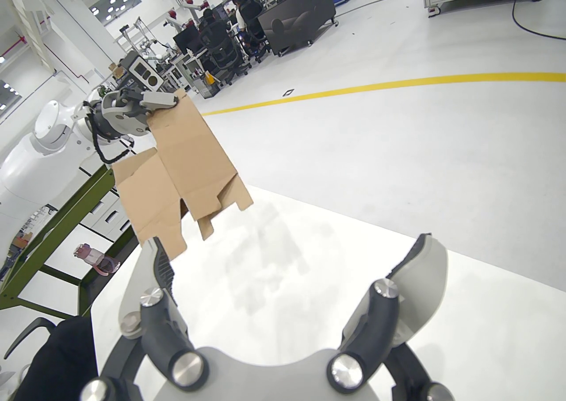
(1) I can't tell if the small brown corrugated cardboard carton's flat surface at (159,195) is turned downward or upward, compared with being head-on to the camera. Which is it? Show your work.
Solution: Normal (right, down, forward): x=-0.15, y=-0.33, z=-0.93
Result: up
